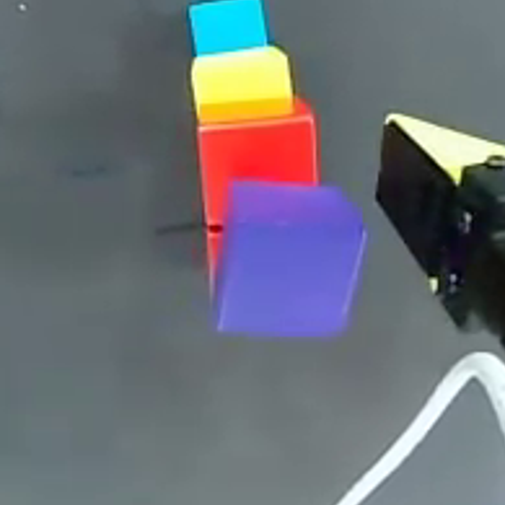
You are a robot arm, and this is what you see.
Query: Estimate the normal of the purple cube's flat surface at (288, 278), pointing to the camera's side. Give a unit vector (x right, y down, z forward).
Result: (0.01, 0.59, -0.80)
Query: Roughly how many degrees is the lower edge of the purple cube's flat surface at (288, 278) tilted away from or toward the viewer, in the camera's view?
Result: 39° away.
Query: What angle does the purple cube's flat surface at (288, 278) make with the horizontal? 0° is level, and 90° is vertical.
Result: 11°.
